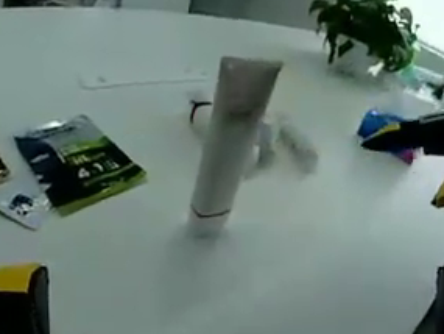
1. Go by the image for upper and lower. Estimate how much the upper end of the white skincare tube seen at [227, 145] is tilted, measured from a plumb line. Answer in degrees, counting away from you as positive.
1
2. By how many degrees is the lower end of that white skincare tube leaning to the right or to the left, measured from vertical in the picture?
To the left by 15°.
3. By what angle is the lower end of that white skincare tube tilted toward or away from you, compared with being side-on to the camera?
Away from me by 34°.
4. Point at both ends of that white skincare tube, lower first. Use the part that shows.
[203, 236] and [252, 55]
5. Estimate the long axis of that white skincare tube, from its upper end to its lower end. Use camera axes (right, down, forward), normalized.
(-0.21, 0.80, 0.57)
